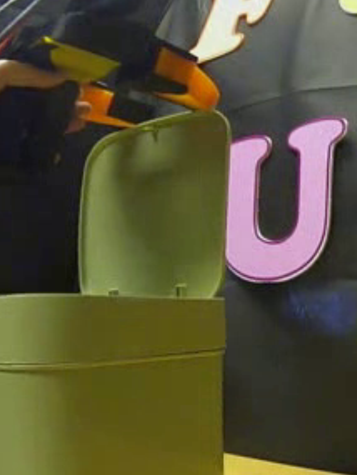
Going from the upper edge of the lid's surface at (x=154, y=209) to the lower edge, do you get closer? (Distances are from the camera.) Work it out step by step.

Normal (right, down, forward): [-0.65, -0.08, -0.76]
Result: yes

